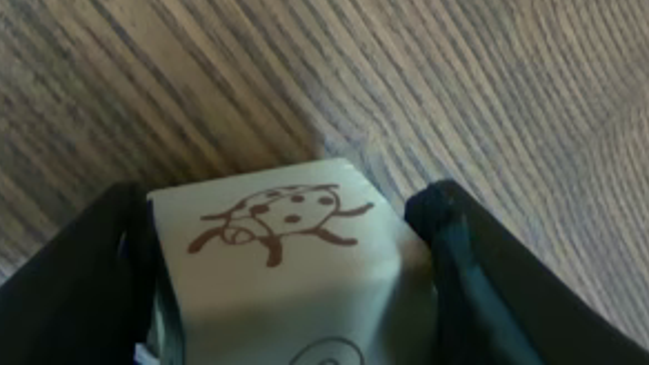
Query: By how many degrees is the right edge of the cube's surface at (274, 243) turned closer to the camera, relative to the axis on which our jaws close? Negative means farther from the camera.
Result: 1
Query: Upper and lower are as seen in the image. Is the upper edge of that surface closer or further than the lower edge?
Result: further
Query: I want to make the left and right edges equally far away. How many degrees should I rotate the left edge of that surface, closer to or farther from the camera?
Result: turn it closer to the camera by 2 degrees
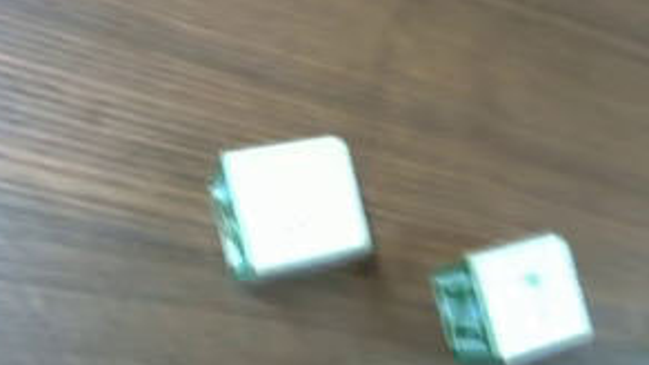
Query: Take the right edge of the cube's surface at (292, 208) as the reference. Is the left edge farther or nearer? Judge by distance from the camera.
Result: nearer
